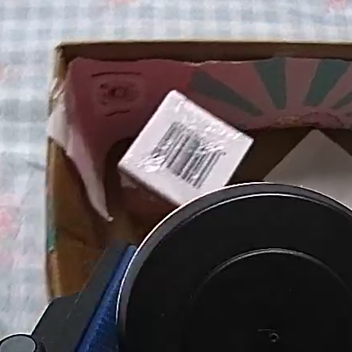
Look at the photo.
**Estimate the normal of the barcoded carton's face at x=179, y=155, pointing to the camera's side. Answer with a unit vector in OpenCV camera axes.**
[0.07, -0.26, -0.96]

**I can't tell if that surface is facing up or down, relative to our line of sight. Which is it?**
up

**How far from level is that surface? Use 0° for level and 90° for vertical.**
1°

